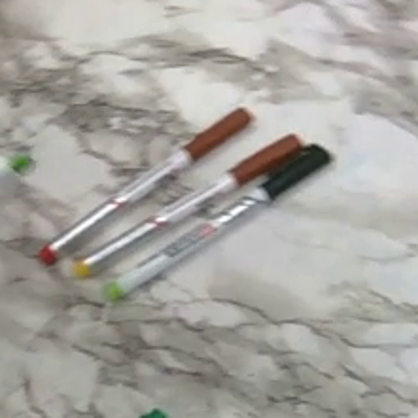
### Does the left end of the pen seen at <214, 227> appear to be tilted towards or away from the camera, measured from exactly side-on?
Towards

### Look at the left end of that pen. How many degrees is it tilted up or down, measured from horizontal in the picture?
34 deg down

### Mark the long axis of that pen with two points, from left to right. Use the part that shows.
<106, 298> and <328, 151>

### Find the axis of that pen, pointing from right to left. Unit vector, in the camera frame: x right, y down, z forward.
x=-0.82, y=0.54, z=-0.20

